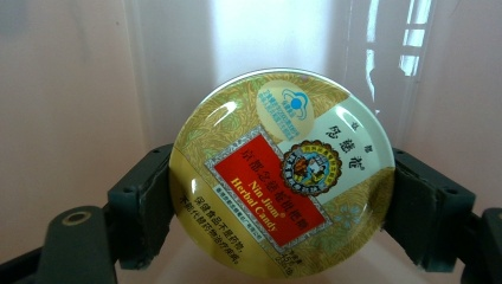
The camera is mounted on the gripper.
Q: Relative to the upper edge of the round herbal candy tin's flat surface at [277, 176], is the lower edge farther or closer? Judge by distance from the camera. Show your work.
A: Normal (right, down, forward): [-0.04, 0.21, -0.98]
Result: farther
